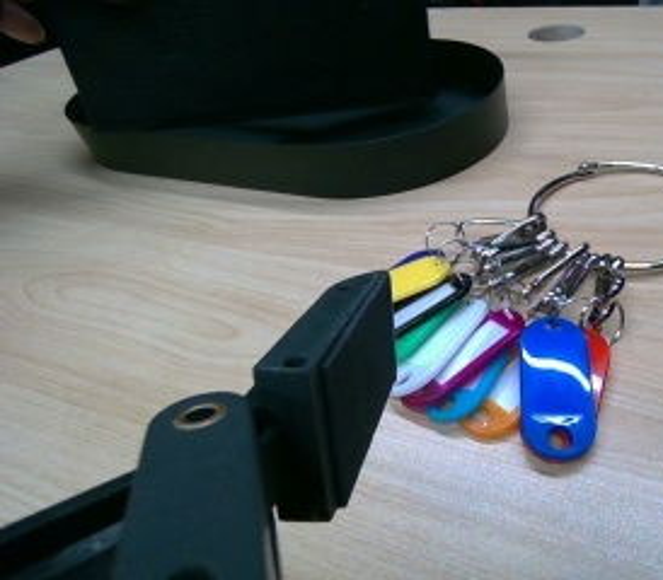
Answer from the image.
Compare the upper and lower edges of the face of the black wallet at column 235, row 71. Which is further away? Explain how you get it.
Normal (right, down, forward): (-0.11, 0.65, -0.75)
Result: the lower edge
